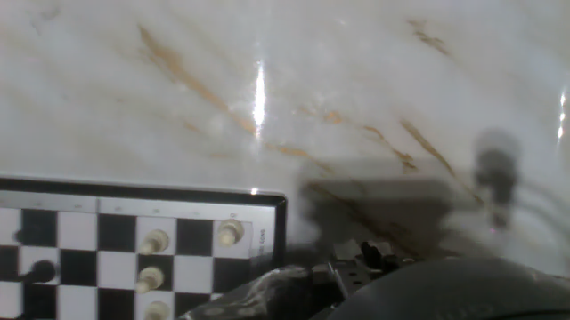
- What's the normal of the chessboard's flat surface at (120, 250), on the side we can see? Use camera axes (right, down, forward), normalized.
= x=0.00, y=0.07, z=-1.00
